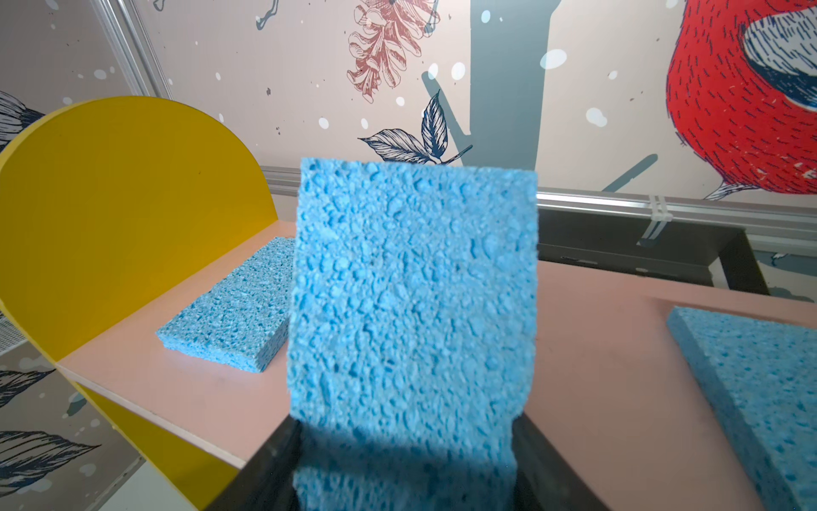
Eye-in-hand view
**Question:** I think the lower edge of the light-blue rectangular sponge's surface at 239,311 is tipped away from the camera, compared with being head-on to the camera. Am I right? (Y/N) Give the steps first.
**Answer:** Normal (right, down, forward): x=-0.04, y=-0.84, z=-0.54
Result: N

